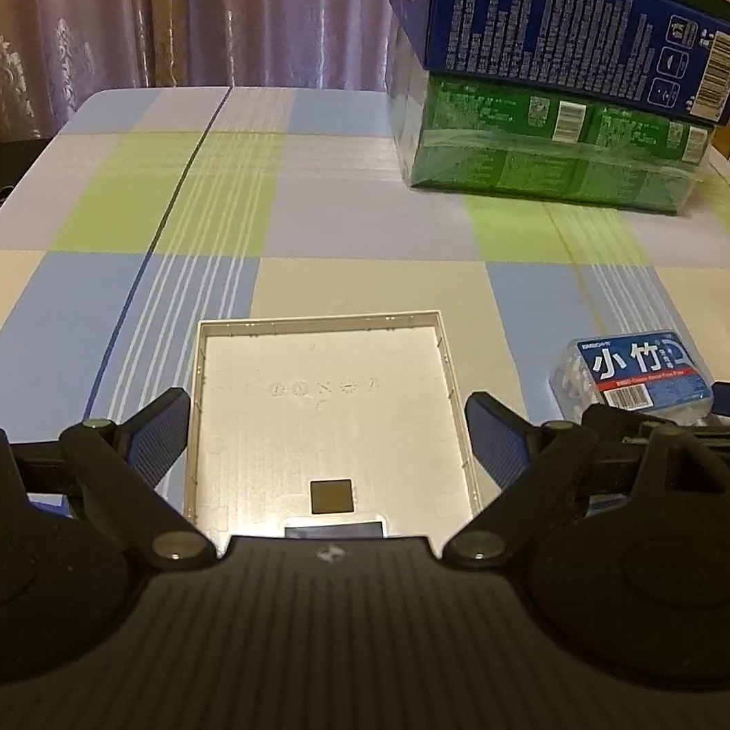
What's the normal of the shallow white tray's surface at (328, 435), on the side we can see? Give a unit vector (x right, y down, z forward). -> x=-0.01, y=-0.48, z=-0.88
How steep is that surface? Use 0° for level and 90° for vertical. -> 11 degrees
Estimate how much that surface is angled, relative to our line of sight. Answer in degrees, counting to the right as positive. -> -4
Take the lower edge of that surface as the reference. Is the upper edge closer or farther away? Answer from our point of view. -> farther away
